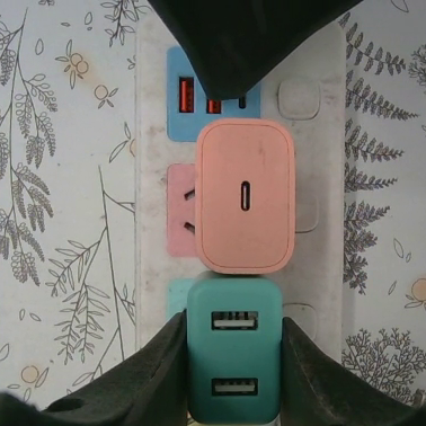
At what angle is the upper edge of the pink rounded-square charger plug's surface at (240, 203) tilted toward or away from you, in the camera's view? 8° away from me.
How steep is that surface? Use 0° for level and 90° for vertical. 2°.
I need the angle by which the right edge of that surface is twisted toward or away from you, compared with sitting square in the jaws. 4° away from me.
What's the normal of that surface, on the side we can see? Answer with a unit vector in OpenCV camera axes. [0.01, -0.12, -0.99]
